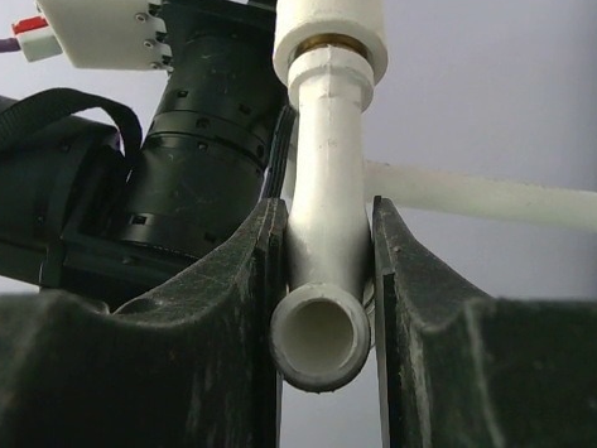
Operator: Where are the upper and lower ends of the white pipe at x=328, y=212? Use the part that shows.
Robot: x=334, y=47 and x=322, y=391
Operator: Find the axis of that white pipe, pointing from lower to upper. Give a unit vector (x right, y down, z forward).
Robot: x=0.06, y=-0.90, z=0.43
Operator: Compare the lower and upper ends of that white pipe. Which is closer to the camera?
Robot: lower
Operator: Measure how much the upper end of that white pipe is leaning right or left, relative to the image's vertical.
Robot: right by 2 degrees
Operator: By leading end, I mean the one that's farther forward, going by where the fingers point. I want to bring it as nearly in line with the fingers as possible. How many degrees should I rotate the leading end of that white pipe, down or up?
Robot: turn it down by 6 degrees
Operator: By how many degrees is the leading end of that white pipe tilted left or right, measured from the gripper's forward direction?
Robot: right by 1 degree
